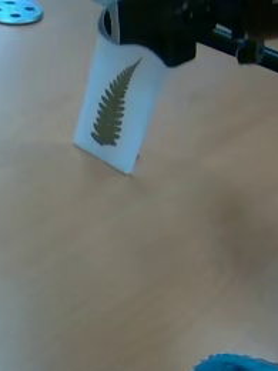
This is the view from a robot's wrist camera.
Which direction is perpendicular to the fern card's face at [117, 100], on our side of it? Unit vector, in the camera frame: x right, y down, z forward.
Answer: (-0.52, 0.30, -0.80)
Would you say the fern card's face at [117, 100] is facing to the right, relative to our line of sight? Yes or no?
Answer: no
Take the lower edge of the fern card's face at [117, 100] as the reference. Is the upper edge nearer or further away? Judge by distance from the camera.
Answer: nearer
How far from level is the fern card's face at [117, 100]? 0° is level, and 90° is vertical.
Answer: 86°
